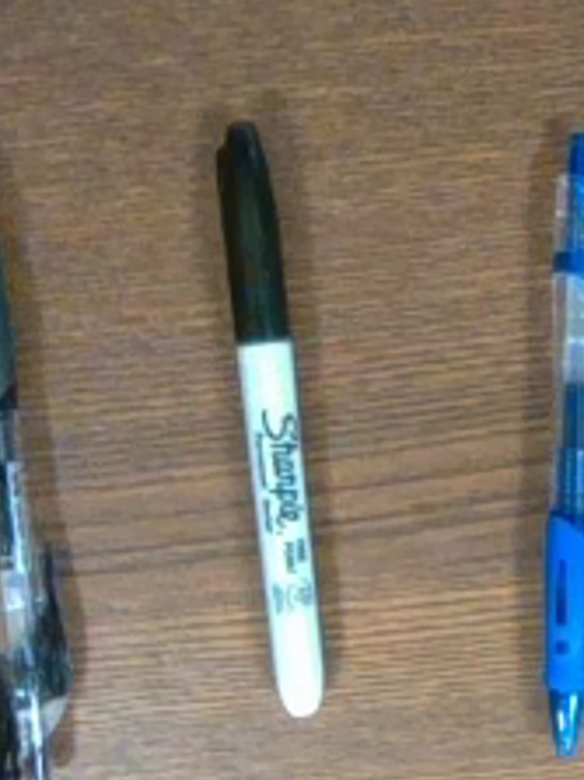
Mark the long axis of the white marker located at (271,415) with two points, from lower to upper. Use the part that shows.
(305,716) and (240,123)

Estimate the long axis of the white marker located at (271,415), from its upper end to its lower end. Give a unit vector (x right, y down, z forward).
(0.11, 0.99, 0.03)

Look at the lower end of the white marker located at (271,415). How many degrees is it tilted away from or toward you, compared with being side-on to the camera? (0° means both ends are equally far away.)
away by 3°

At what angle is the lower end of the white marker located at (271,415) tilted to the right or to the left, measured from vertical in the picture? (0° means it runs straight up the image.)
right by 6°

